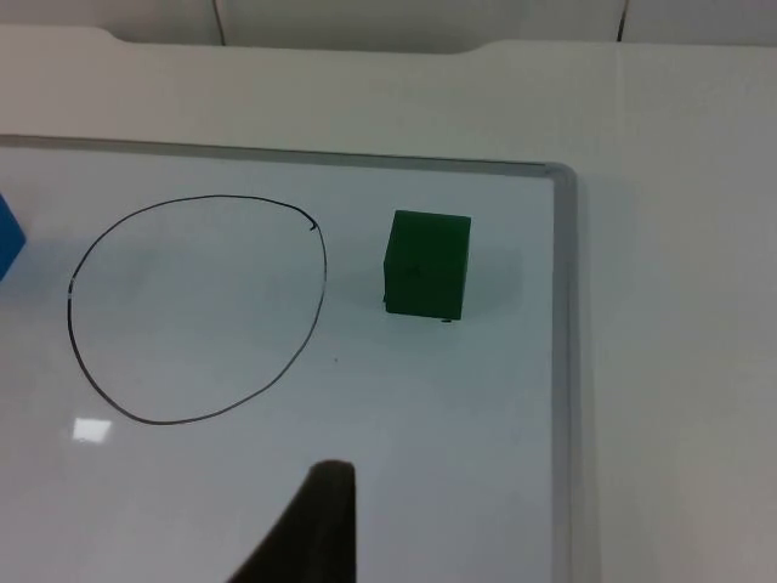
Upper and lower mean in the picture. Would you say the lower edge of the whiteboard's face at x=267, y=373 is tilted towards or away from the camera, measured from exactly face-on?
Towards.
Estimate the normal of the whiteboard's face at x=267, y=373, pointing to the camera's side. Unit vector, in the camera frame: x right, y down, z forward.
x=-0.05, y=-0.68, z=-0.74
